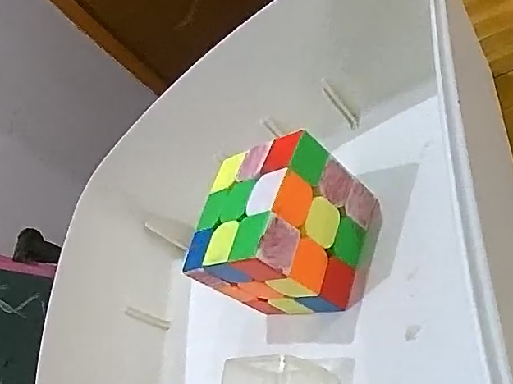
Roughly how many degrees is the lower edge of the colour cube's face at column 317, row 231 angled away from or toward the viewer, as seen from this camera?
Toward by 8°

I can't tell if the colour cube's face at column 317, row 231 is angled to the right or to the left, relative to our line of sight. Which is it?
Right

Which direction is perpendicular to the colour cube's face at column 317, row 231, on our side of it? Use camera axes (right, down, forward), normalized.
x=0.63, y=-0.15, z=-0.77

